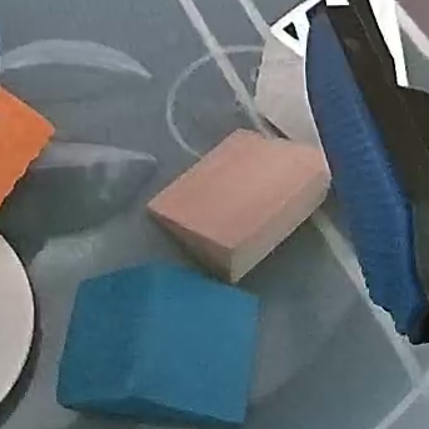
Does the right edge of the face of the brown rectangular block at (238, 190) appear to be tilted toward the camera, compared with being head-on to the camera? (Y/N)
Y
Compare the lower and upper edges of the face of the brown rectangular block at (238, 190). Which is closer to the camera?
The lower edge.
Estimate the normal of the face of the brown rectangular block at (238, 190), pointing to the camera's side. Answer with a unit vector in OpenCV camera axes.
(-0.16, -0.50, -0.85)
